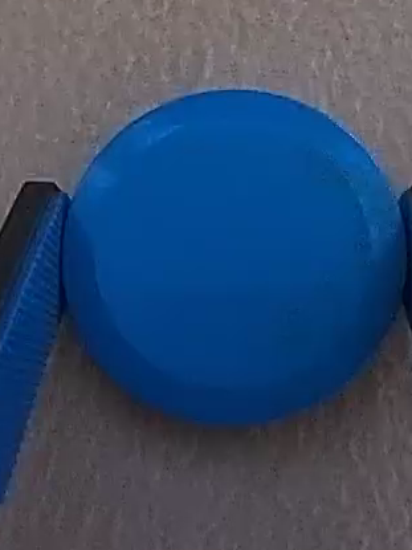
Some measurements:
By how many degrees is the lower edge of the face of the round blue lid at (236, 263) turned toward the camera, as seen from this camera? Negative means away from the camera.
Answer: -1
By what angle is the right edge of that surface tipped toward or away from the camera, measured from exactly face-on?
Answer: 4 degrees toward
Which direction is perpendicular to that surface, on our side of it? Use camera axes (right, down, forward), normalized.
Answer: [-0.10, 0.03, -0.99]
